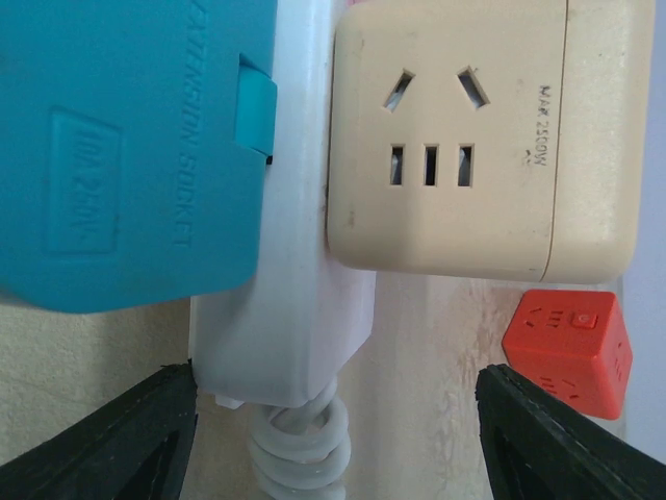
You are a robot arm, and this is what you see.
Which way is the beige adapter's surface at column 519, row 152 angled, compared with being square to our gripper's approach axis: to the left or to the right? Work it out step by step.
Normal (right, down, forward): (-0.25, 0.06, -0.97)
Fingers: (0.01, -0.44, 0.90)
Result: left
